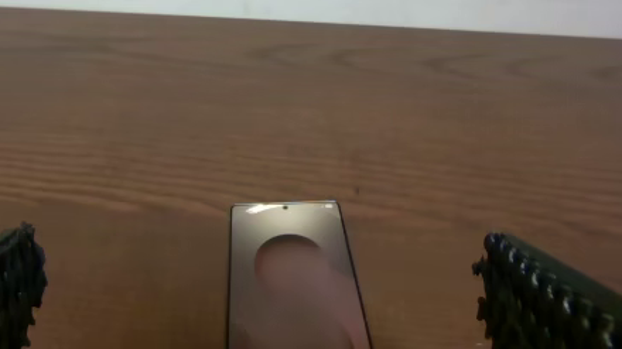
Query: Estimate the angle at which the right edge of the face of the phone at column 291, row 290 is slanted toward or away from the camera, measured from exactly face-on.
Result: away by 4 degrees
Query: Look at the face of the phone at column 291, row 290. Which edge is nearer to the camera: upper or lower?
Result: lower
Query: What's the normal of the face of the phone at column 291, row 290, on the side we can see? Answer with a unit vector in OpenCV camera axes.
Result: [0.09, -0.74, -0.67]
